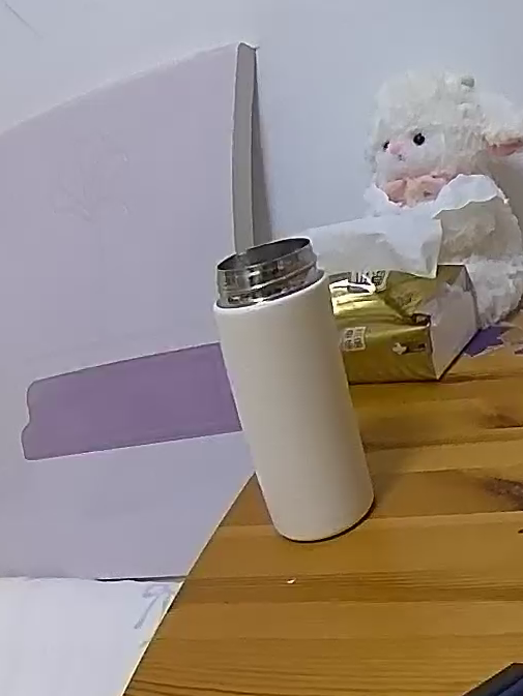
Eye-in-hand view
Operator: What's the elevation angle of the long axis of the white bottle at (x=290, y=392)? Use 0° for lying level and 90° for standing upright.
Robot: 87°.
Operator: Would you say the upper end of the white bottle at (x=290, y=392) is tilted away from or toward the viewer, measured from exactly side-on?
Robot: Toward the viewer.
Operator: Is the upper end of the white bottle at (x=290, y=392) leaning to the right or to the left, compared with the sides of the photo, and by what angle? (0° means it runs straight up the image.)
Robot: To the left by 11°.
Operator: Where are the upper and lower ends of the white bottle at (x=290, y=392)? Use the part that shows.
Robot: (x=266, y=242) and (x=326, y=540)
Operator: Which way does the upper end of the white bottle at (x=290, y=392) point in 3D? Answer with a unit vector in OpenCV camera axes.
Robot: x=-0.22, y=-0.93, z=-0.29
